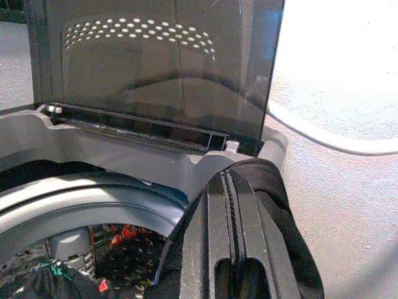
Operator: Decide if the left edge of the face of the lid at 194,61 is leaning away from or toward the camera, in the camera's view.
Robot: away from the camera
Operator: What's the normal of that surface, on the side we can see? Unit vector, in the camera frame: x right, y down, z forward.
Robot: [-0.42, 0.24, -0.88]
